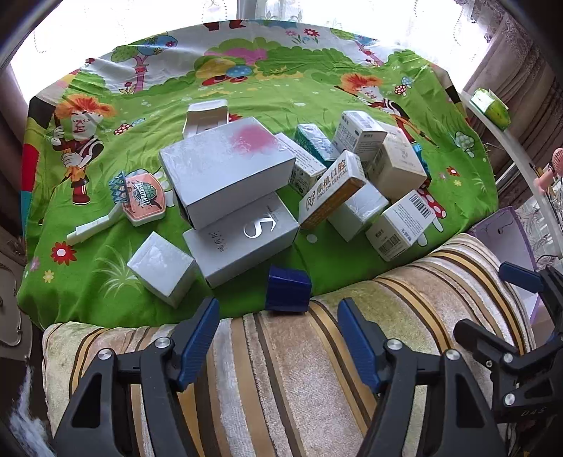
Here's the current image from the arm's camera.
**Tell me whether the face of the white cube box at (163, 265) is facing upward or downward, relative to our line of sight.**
upward

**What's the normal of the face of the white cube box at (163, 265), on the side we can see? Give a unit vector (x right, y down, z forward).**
(0.27, -0.51, -0.82)

